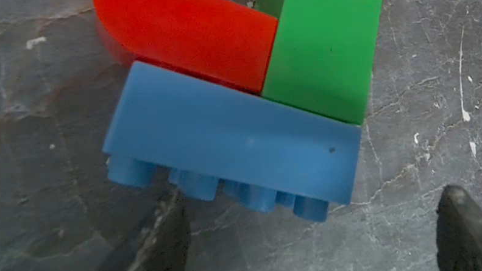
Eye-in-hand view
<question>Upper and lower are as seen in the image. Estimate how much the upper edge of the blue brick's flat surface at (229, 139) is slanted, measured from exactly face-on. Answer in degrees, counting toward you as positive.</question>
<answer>6</answer>
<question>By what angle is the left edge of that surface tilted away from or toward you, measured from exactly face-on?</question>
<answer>14° toward</answer>
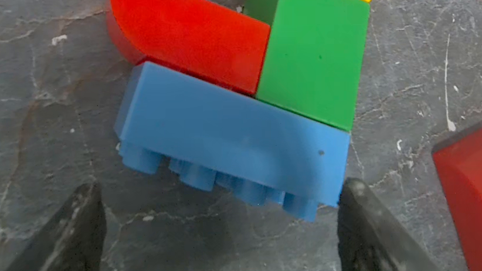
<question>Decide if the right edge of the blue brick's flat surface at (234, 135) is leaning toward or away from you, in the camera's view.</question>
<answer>Away</answer>
